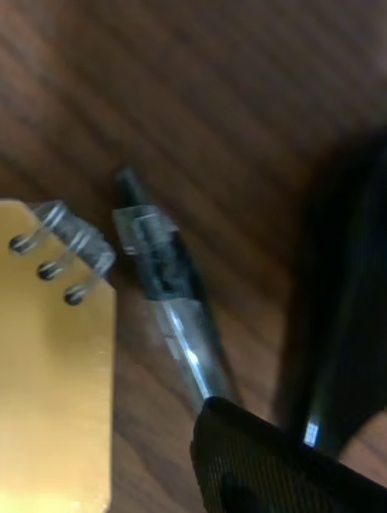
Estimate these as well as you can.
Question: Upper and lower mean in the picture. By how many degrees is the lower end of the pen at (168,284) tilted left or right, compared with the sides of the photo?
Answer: 24° right

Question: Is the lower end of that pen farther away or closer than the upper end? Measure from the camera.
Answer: farther away

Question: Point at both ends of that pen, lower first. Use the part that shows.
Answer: (222,408) and (119,171)

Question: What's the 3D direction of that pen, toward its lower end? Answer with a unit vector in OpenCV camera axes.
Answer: [0.33, 0.87, 0.37]

